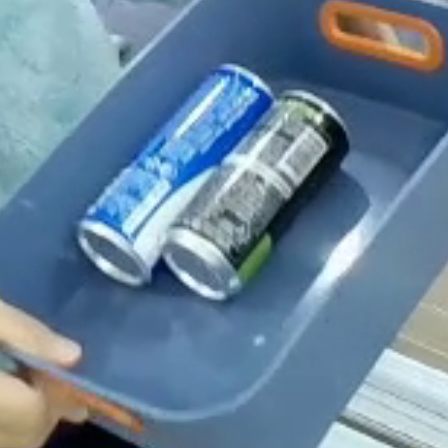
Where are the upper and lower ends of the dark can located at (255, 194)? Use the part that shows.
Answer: (328, 106) and (184, 283)
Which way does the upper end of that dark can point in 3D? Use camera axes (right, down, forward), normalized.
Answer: (0.58, -0.72, 0.38)
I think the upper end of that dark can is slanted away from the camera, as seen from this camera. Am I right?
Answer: Yes.
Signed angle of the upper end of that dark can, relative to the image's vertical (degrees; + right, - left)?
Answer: 39
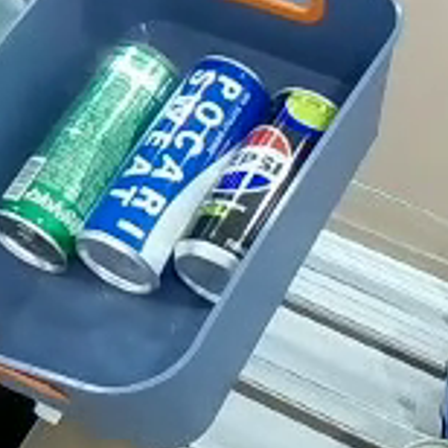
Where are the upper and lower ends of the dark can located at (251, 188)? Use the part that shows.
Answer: (316, 91) and (188, 286)
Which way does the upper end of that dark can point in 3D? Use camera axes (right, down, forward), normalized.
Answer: (0.49, -0.75, 0.44)
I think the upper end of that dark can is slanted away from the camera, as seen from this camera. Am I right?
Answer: Yes.
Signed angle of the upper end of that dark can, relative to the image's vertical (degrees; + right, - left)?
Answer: 33
